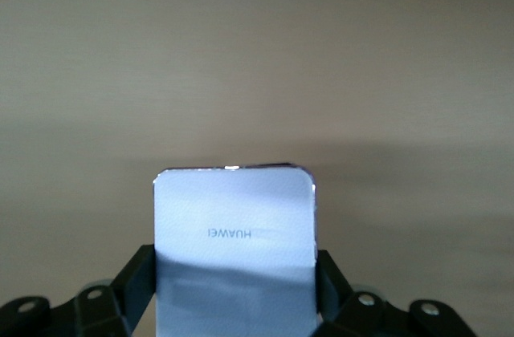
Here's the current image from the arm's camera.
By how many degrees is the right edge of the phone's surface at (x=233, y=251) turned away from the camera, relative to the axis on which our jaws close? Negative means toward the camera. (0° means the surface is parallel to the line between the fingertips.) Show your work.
Normal (right, down, forward): (-0.12, 0.04, -0.99)
Line between the fingertips: (1.00, -0.01, 0.00)
Result: -7
